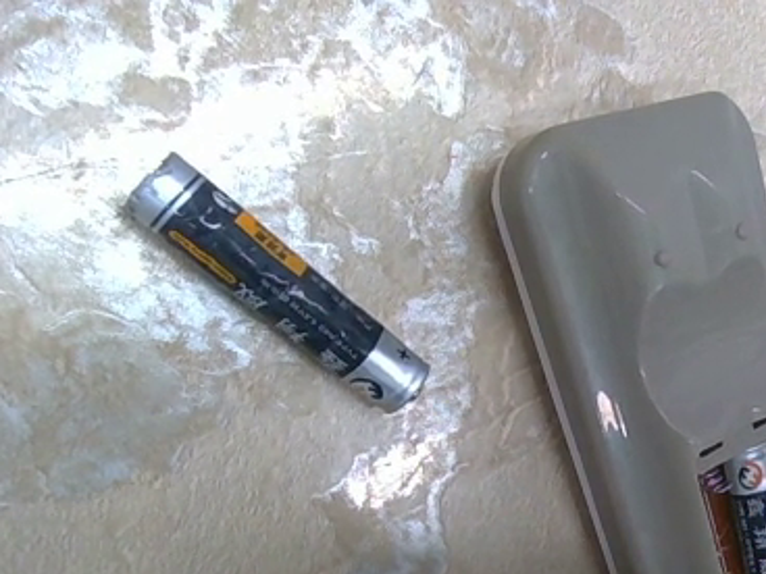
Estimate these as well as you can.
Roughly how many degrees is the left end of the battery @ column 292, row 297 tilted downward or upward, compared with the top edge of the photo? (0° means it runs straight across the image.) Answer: Upward by 39 degrees
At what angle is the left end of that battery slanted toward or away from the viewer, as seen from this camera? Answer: Toward the viewer by 8 degrees
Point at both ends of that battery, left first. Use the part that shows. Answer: column 146, row 177 and column 415, row 398
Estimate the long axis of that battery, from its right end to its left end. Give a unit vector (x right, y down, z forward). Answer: [-0.73, -0.66, -0.19]
